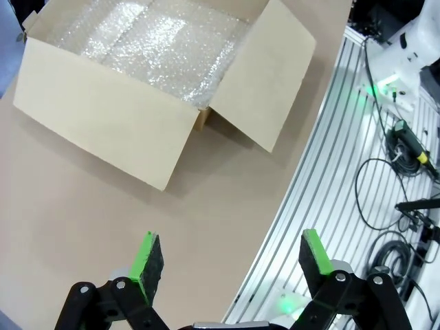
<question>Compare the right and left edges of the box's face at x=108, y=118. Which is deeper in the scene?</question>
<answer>Left.</answer>
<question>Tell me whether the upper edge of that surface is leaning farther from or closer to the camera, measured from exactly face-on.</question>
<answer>Closer.</answer>
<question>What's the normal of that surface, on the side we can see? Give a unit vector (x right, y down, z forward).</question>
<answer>x=-0.11, y=0.31, z=-0.95</answer>
